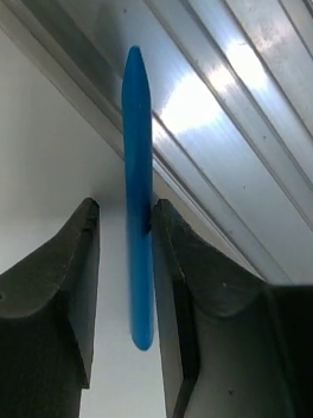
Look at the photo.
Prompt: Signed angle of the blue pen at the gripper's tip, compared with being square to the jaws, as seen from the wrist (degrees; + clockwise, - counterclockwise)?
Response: -1

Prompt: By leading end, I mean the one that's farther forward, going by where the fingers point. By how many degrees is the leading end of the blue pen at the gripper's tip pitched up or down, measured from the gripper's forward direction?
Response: Up by 63°

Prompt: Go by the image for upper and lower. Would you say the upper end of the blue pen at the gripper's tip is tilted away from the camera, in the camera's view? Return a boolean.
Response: False

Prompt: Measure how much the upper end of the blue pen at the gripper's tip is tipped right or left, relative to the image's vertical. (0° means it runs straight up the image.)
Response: Left by 1°

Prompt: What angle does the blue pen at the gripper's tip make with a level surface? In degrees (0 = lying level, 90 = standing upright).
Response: 6°

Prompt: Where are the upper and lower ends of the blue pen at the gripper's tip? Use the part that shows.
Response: 135,46 and 142,349

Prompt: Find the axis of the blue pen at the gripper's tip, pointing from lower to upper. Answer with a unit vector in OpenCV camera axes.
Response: [0.00, -0.87, -0.50]

